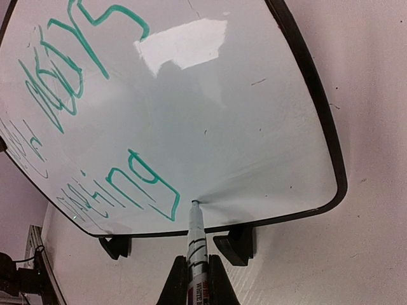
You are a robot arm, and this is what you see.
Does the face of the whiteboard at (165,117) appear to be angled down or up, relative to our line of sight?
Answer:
down
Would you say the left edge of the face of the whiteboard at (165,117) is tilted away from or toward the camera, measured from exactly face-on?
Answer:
away
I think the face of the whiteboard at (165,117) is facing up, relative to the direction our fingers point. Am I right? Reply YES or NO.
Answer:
NO
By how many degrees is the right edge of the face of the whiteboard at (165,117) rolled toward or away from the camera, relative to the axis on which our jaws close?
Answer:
16 degrees toward
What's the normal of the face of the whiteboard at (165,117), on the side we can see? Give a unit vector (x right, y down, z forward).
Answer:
x=-0.26, y=0.61, z=-0.75
